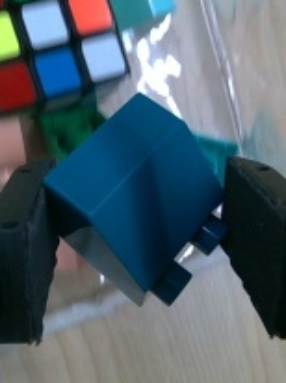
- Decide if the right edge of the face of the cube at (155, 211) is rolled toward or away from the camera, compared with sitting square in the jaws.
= Away from the camera.
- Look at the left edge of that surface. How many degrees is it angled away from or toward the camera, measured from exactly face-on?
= 36 degrees toward the camera.
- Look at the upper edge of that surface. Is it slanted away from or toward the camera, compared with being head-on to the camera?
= Toward the camera.
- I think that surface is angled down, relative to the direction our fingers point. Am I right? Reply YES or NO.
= NO
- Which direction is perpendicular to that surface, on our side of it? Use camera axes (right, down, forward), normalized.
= x=0.54, y=0.22, z=-0.81
